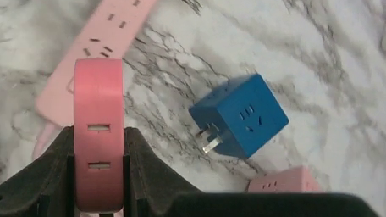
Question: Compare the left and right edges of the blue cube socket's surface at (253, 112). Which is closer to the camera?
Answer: The left edge.

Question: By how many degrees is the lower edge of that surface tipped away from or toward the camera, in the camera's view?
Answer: Toward the camera by 3 degrees.

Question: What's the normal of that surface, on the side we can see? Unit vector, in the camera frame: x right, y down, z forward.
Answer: x=0.43, y=-0.06, z=-0.90

